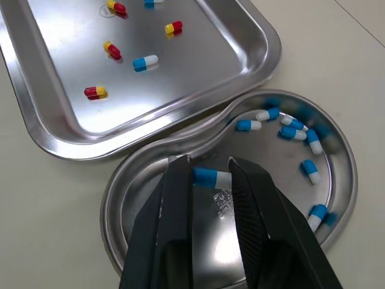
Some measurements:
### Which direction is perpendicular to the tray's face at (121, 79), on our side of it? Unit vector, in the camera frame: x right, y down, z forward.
[0.07, -0.38, -0.92]

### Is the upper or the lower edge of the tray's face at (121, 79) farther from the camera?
Upper.

